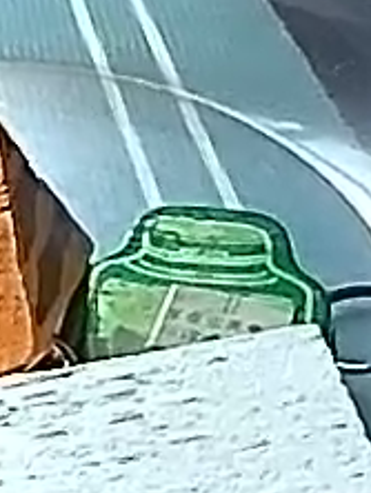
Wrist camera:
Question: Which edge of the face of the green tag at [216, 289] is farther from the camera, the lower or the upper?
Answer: Upper

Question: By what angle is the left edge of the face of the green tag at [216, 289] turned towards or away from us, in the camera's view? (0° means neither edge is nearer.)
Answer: Towards by 5 degrees

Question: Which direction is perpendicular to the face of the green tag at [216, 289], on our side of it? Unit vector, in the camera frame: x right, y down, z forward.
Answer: (0.05, -0.79, -0.62)

